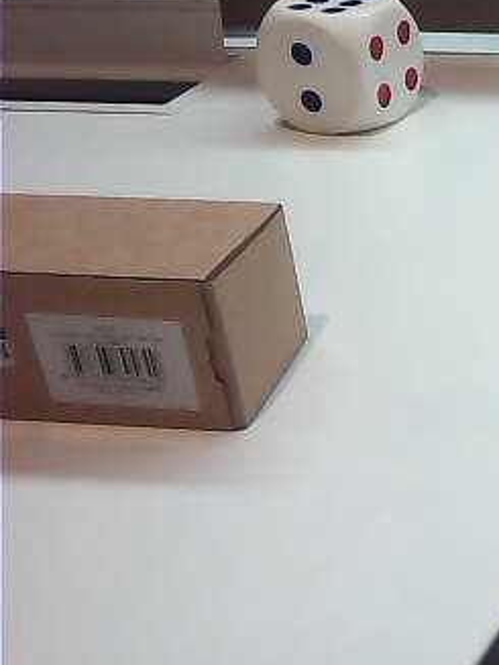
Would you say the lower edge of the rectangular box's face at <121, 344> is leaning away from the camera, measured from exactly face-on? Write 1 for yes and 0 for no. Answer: 1
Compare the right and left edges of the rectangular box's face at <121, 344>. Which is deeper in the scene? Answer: left
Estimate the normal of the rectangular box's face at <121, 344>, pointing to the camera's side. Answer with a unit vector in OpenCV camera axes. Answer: [-0.41, 0.52, -0.75]
